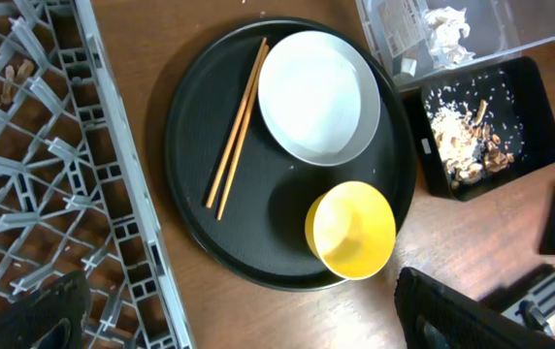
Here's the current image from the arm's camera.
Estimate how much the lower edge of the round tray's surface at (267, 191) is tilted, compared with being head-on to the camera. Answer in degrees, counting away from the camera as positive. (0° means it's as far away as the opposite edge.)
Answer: -3
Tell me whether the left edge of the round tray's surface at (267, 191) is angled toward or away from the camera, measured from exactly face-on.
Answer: toward the camera
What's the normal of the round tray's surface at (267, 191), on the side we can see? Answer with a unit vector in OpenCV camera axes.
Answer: x=0.38, y=-0.10, z=-0.92
